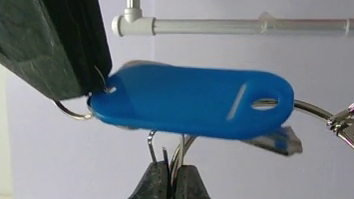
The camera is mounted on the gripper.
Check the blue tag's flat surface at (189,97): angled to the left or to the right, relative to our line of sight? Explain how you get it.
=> Normal (right, down, forward): [-0.16, -0.66, -0.73]
Result: left
